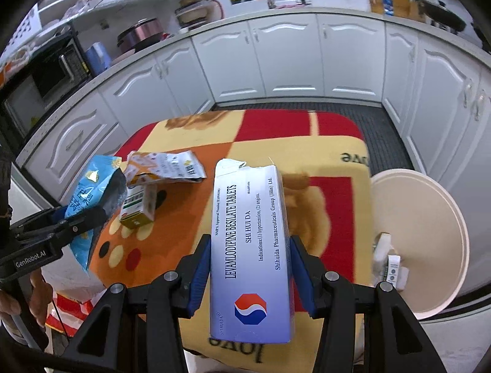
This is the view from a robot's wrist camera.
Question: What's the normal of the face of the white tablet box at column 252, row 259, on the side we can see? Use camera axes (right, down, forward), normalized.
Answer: [-0.29, -0.50, -0.82]

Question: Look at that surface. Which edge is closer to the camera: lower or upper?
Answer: The lower edge

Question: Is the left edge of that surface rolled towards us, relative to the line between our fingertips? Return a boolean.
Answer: False

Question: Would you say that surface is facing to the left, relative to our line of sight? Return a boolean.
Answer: True

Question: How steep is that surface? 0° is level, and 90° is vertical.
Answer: 9°

